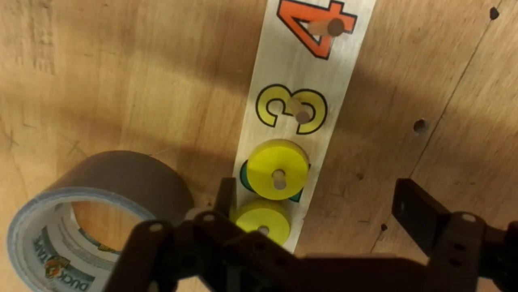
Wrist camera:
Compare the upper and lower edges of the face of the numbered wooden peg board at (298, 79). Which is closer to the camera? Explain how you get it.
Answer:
Normal (right, down, forward): (0.01, 0.37, -0.93)
Result: the upper edge
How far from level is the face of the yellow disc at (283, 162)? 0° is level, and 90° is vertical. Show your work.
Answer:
Normal (right, down, forward): (-0.03, 0.33, -0.94)
Up: (0.01, 0.37, -0.93)
Result: 3 degrees
